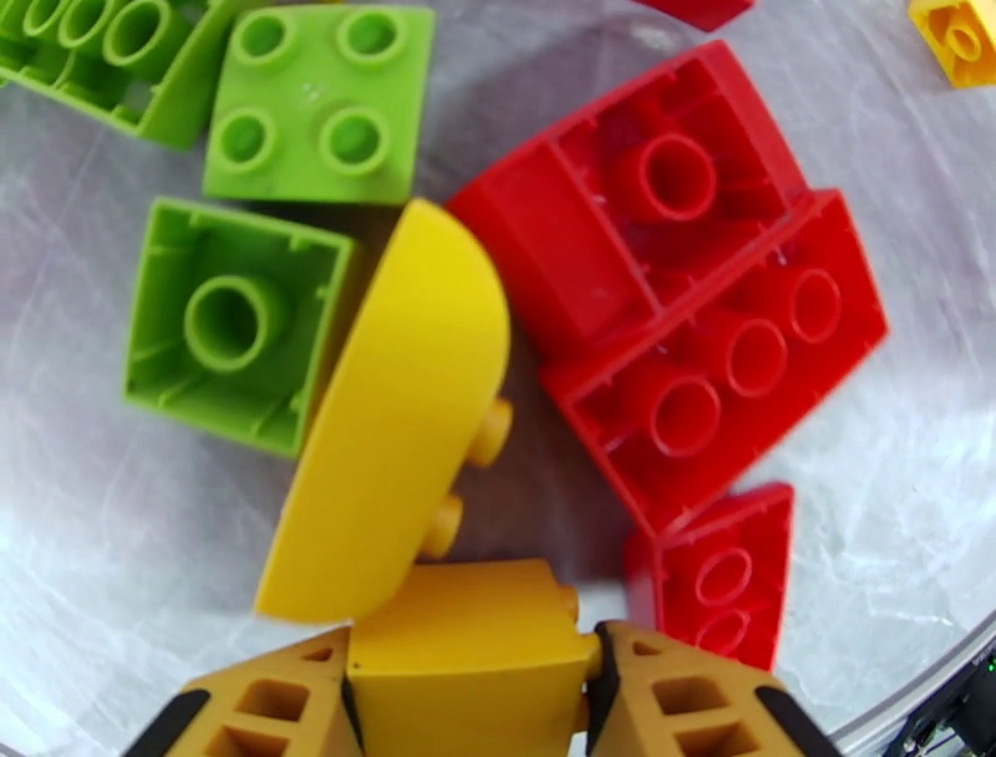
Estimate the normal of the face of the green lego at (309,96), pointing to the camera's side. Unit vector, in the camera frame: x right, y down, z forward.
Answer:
(0.18, 0.24, -0.95)
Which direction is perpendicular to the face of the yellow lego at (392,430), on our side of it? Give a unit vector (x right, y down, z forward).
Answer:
(0.14, 0.24, -0.96)
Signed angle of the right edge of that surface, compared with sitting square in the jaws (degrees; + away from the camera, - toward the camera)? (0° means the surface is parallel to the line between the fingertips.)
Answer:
6
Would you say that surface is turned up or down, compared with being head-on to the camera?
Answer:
Down
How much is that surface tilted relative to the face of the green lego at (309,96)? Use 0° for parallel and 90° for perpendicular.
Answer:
2 degrees
